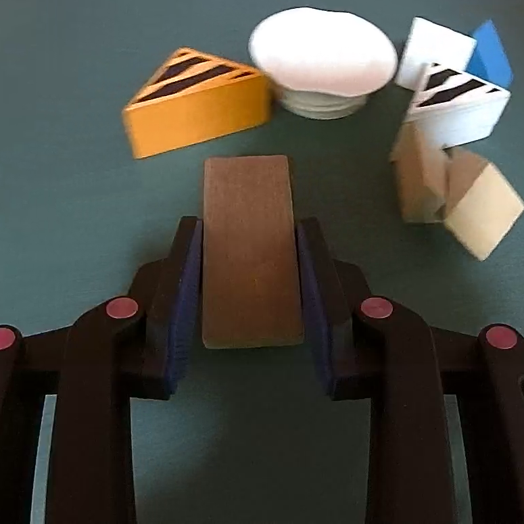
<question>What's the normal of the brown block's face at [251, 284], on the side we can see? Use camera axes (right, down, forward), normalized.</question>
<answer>x=0.06, y=-0.27, z=-0.96</answer>
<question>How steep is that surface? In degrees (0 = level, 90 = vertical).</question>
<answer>8°.</answer>
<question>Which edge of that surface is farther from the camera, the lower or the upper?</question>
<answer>Upper.</answer>
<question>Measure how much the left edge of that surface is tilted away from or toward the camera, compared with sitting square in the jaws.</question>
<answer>1° toward.</answer>
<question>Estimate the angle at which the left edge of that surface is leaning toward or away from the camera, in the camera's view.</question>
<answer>2° toward.</answer>
